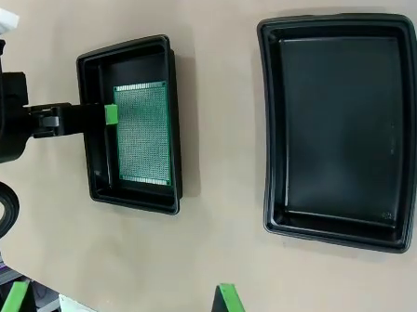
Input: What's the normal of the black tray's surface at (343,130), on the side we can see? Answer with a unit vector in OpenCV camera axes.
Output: [-0.45, 0.14, -0.88]
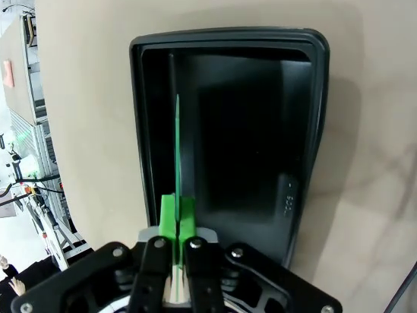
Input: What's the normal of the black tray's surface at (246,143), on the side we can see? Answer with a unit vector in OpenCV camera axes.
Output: [-0.66, 0.31, -0.68]
